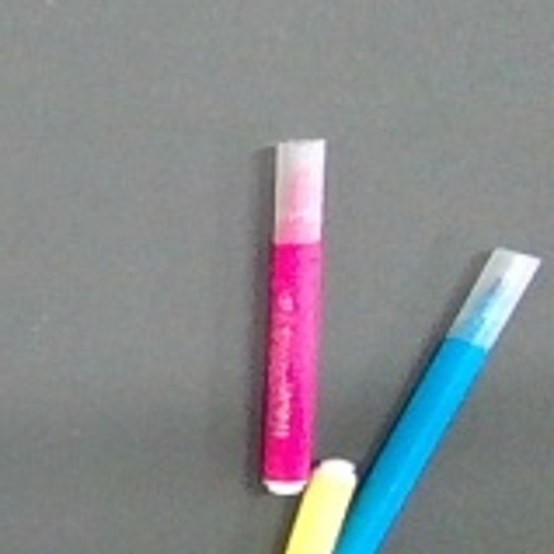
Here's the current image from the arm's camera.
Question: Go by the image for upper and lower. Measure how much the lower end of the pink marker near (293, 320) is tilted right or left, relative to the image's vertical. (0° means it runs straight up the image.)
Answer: Left by 2°.

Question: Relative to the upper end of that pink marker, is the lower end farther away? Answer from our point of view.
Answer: Yes.

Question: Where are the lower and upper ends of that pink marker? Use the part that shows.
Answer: (287, 493) and (300, 139)

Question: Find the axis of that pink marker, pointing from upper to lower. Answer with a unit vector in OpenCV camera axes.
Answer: (0.03, 0.98, 0.18)

